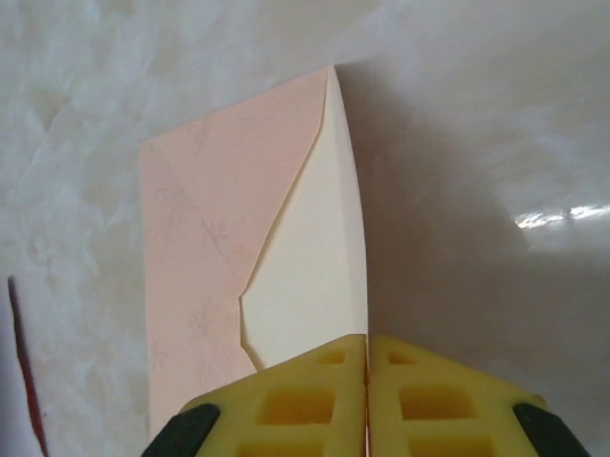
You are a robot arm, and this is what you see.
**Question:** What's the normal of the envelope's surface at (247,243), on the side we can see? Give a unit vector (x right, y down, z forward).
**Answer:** x=-0.65, y=0.08, z=-0.76

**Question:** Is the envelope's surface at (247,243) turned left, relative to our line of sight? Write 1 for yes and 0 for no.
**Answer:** 1

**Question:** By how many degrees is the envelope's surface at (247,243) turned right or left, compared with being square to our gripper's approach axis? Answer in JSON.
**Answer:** {"direction": "left", "degrees": 36}

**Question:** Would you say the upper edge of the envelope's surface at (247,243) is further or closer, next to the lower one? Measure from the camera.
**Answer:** closer

